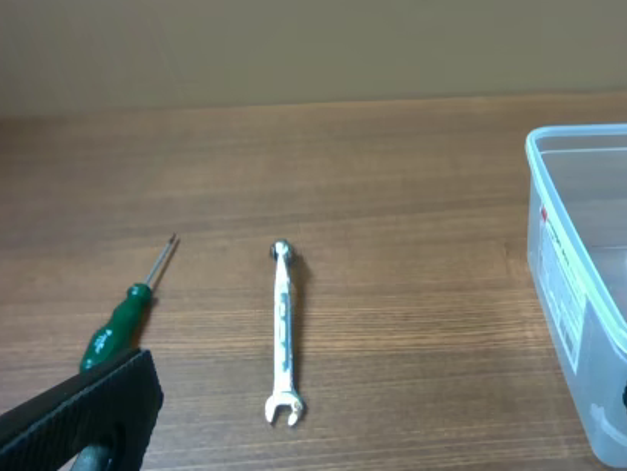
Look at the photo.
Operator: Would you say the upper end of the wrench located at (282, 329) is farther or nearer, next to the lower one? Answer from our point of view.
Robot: farther
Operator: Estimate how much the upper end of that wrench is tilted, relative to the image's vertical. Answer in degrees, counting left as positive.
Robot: 1
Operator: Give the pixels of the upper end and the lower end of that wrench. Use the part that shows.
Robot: (281, 240) and (284, 426)
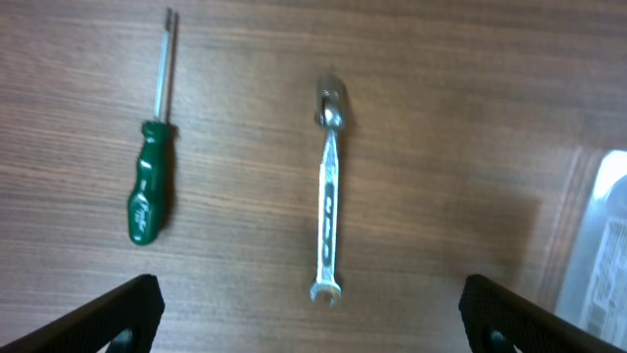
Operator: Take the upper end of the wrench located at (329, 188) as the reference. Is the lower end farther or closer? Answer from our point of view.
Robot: farther
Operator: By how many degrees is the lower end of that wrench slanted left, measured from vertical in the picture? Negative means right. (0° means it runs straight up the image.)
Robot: 2
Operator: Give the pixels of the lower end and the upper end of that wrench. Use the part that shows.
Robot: (324, 305) and (333, 75)
